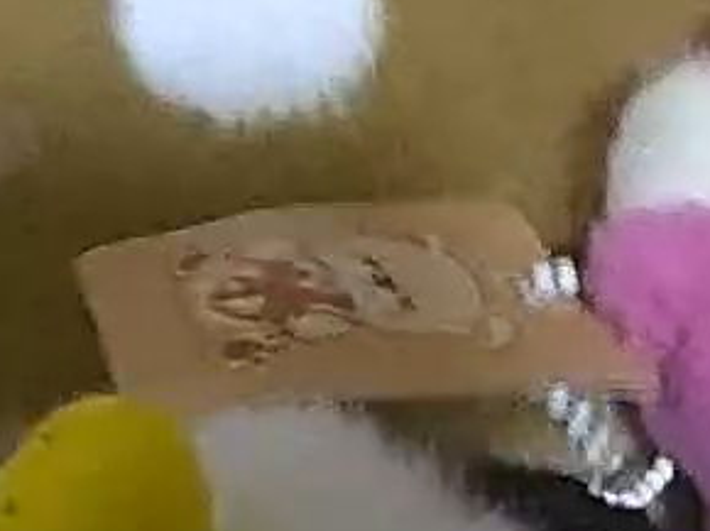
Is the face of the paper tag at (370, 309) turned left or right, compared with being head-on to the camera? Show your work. Normal (right, down, forward): x=0.19, y=-0.85, z=-0.49
Result: Right.
